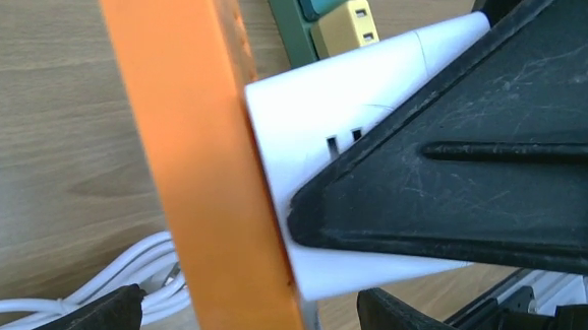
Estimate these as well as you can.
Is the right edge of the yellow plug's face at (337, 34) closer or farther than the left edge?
closer
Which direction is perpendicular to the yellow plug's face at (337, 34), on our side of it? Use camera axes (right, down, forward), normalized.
x=-0.69, y=0.31, z=-0.66
